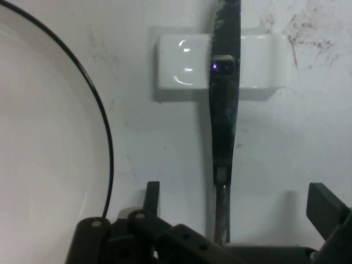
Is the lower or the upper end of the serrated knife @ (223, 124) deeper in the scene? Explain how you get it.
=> Ends: upper (227, 0); lower (221, 245)
Axis, lower to upper (right, down, forward): x=-0.01, y=-0.97, z=-0.26
Result: The lower end
